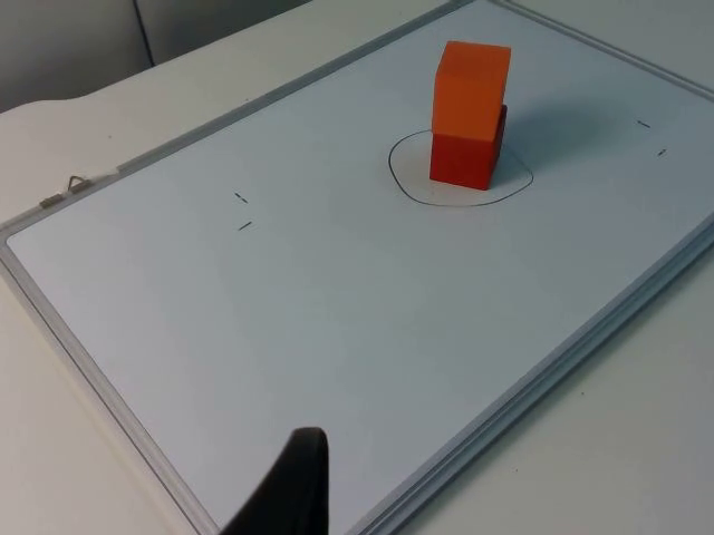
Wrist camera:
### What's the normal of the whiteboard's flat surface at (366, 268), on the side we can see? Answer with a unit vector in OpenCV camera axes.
(-0.04, -0.67, -0.74)

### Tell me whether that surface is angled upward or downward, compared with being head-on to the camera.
Up

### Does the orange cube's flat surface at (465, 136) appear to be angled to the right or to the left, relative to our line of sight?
Left

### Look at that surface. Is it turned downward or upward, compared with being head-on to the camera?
Down

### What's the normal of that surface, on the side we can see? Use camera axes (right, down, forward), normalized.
(-0.31, 0.73, -0.61)

